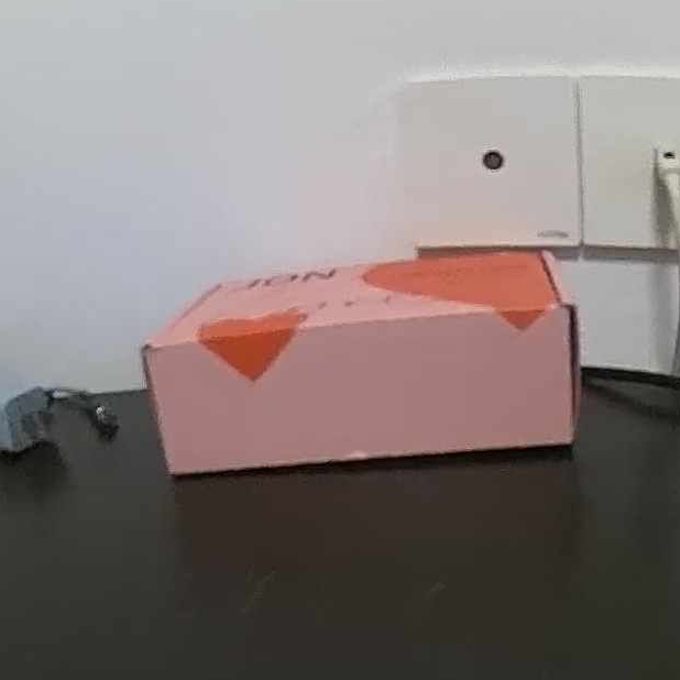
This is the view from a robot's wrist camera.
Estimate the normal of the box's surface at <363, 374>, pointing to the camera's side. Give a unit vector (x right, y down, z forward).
[-0.15, 0.24, -0.96]

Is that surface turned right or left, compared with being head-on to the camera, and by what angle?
7 degrees left.

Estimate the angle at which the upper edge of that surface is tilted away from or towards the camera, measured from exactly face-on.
16 degrees towards the camera.

